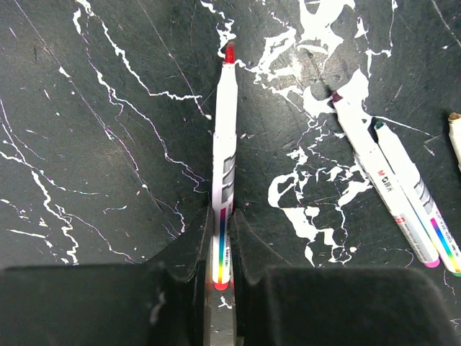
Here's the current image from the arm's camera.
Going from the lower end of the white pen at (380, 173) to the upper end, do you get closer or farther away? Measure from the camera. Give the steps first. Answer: Ends: upper (333, 92); lower (433, 267)
Axis, lower to upper (right, down, forward): x=-0.61, y=-0.68, z=-0.40
Result: closer
